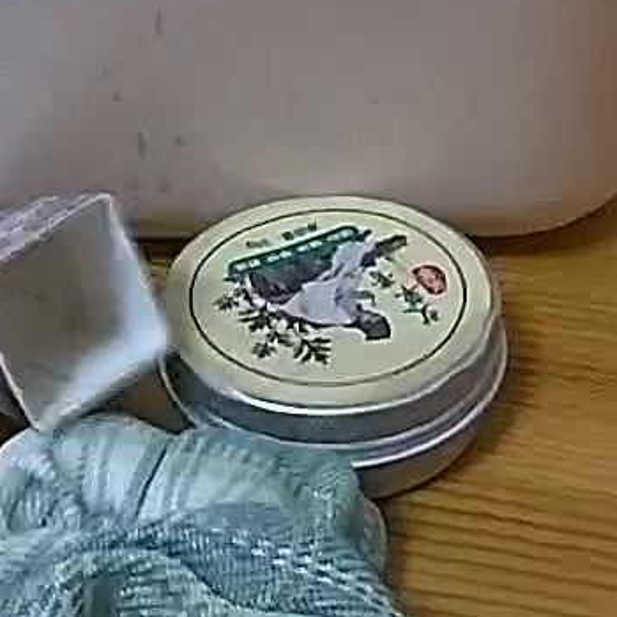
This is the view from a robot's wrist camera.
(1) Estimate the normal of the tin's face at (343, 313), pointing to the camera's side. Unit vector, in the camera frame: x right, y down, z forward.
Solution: [-0.07, -0.74, -0.67]
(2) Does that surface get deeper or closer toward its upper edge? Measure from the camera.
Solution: Deeper
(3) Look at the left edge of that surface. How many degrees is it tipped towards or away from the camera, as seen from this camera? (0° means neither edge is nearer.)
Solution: 5° away from the camera
